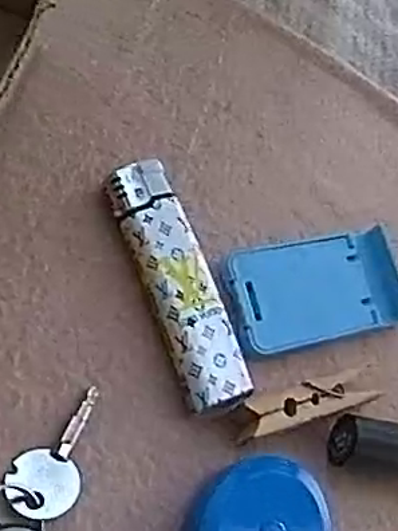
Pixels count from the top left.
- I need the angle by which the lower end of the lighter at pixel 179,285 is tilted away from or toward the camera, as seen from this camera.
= Toward by 15°
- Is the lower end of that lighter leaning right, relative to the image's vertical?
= Yep
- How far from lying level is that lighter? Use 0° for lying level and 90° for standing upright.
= 0°
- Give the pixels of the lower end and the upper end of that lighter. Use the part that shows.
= 221,410 and 129,163
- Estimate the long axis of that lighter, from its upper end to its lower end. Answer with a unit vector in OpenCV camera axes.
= x=0.39, y=0.88, z=-0.27
